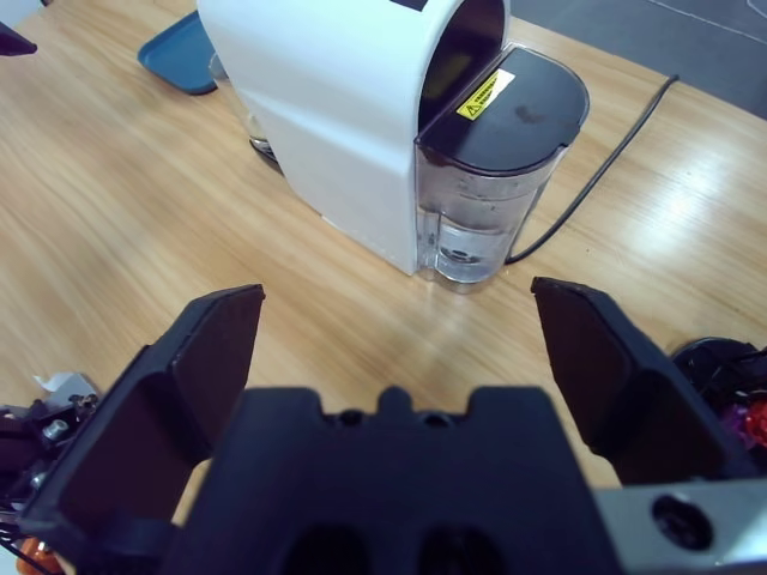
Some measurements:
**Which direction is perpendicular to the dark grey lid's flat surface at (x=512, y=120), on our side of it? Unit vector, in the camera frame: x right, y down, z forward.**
(-0.11, -0.42, -0.90)

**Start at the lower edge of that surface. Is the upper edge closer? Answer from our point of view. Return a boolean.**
False

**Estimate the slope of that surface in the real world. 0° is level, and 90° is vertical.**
1°.

